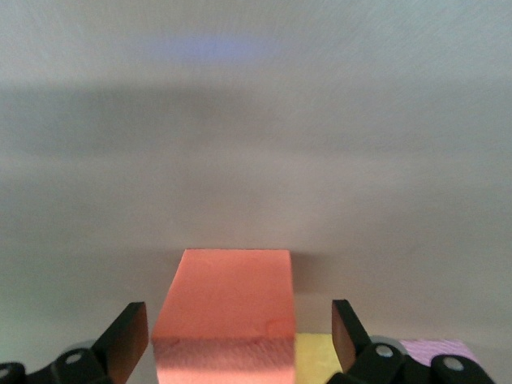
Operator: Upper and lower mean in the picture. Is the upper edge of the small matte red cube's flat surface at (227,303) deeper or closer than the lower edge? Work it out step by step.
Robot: Normal (right, down, forward): (-0.01, -0.93, -0.37)
Result: Deeper
